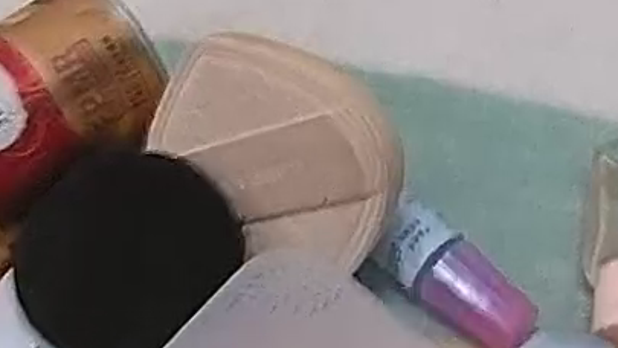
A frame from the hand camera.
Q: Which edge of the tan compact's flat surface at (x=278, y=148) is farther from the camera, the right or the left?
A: Left
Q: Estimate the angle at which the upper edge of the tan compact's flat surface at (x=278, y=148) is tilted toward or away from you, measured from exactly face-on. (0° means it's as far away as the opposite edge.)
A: 17 degrees toward
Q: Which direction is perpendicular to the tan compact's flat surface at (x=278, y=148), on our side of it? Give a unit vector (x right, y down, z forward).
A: x=-0.49, y=0.27, z=-0.83
